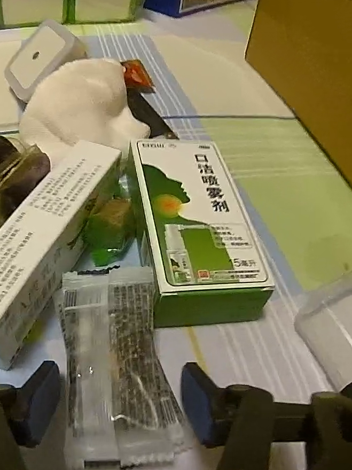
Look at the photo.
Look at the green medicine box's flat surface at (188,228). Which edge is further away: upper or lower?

the upper edge

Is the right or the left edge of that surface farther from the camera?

the right edge

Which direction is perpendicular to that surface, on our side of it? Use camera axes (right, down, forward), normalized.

x=0.18, y=-0.66, z=-0.73

